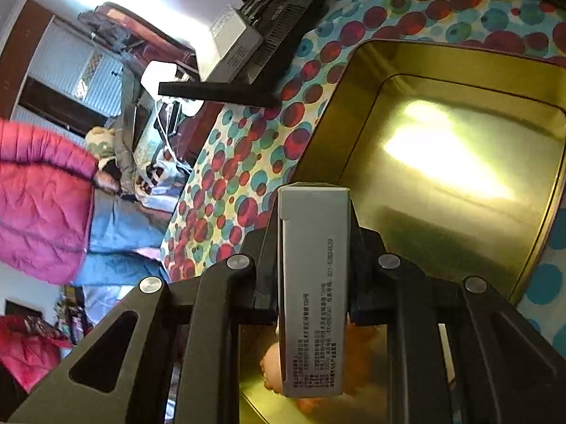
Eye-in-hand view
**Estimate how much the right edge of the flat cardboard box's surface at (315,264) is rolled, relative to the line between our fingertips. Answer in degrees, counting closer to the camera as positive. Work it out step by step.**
Normal (right, down, forward): [-0.09, -0.02, -1.00]
Line between the fingertips: [1.00, 0.02, -0.09]
Result: 0

